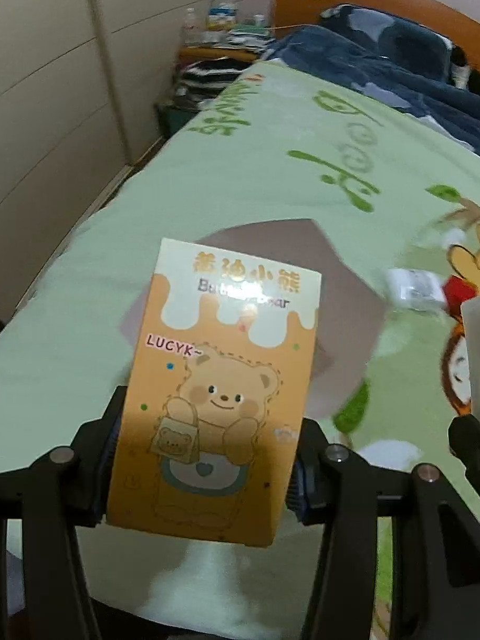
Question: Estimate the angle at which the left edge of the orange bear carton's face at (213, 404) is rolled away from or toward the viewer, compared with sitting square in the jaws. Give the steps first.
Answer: Normal (right, down, forward): [0.14, -0.19, -0.97]
Line between the fingertips: [0.99, 0.00, 0.14]
Result: 0 degrees

